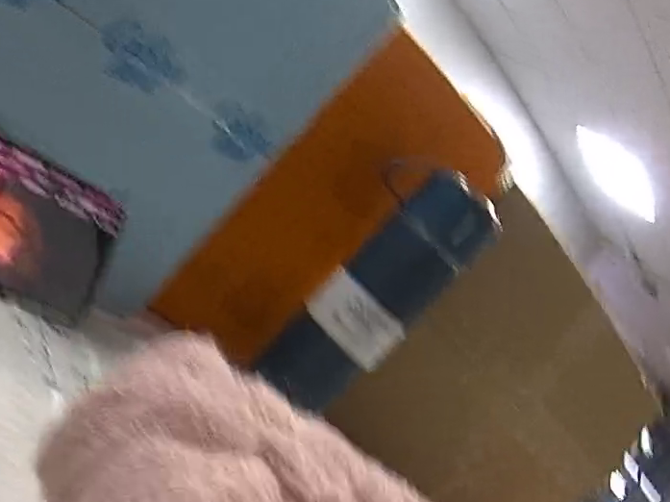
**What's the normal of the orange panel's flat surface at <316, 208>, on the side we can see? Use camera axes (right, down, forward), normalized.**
x=0.36, y=0.41, z=-0.84

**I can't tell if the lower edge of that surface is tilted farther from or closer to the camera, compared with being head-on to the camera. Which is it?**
Farther from the camera.

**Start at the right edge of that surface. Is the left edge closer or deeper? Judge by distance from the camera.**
Closer.

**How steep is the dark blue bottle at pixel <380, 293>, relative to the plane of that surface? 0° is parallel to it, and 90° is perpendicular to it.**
2°.

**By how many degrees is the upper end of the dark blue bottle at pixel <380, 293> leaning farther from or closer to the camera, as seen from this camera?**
2° closer to the camera.

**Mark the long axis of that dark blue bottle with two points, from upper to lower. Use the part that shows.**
<476, 186> and <282, 399>

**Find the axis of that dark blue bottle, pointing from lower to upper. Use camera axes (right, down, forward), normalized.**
x=0.66, y=-0.75, z=-0.04

